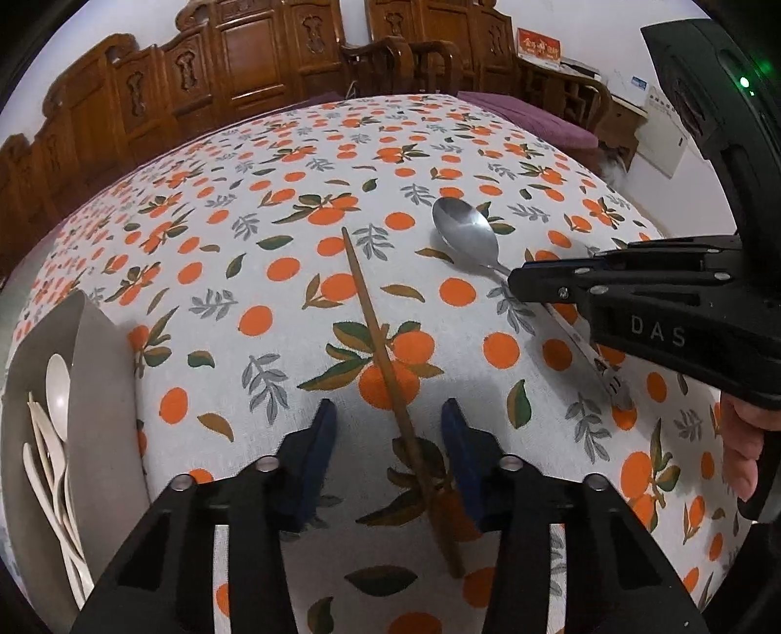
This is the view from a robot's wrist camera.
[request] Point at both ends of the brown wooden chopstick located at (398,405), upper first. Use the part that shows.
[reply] (342,227) and (457,578)
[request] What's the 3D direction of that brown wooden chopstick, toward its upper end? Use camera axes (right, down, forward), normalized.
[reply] (-0.28, -0.78, 0.56)
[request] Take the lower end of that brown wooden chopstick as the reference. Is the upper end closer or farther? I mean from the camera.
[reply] farther
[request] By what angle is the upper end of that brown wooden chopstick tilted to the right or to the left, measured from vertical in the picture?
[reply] left by 18°
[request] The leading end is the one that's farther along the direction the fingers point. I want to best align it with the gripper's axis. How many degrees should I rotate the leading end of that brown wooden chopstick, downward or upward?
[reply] turn it down by 41°
